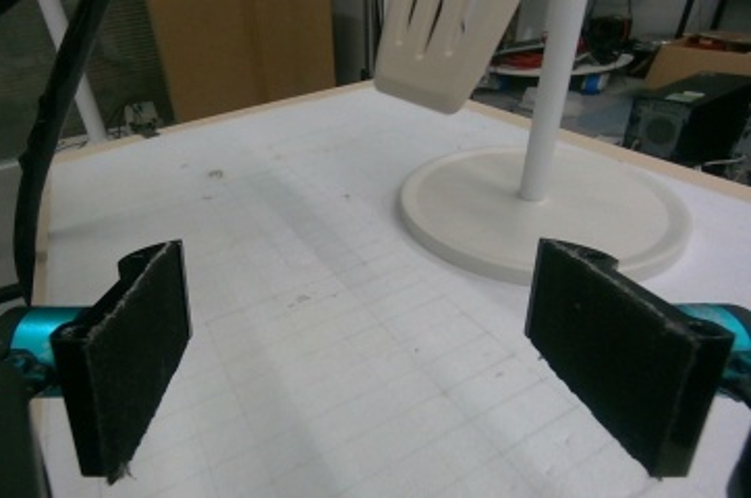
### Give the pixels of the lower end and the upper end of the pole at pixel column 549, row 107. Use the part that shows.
column 530, row 200 and column 570, row 0

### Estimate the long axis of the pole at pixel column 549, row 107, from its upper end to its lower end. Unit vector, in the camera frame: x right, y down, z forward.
[0.01, 0.82, 0.57]

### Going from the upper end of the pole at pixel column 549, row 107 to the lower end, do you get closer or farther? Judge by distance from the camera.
Farther

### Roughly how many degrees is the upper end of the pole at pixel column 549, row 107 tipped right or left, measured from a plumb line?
Right by 1°

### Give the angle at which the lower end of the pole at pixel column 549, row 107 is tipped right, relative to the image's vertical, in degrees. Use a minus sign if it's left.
-11

